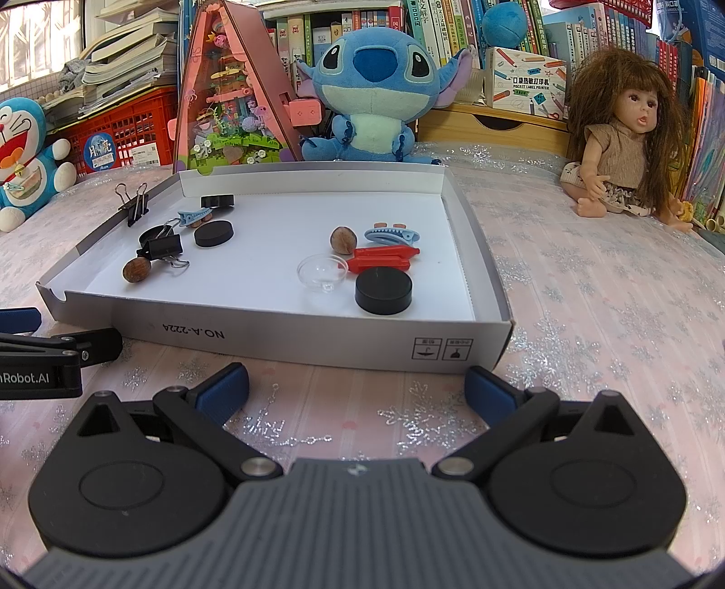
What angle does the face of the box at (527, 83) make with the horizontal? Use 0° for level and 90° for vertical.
87°

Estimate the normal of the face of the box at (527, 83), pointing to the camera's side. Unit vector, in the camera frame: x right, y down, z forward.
x=-0.11, y=0.58, z=-0.80

